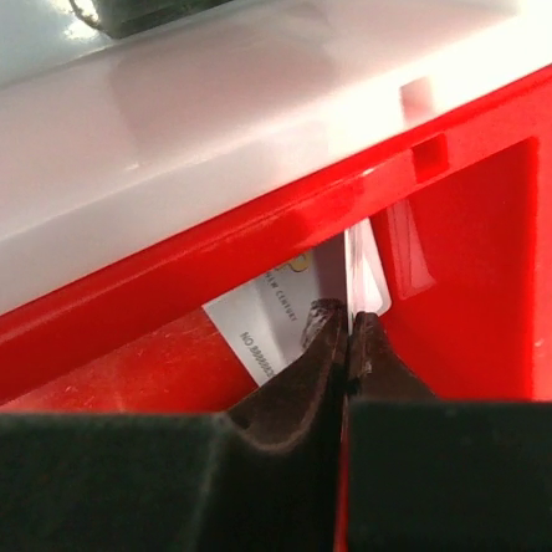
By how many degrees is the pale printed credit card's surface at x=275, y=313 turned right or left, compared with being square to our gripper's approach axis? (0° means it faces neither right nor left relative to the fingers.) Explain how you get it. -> Normal (right, down, forward): [0.31, 0.48, -0.82]
Fingers: [0.11, -0.79, 0.61]
Result: Right by 28 deg.
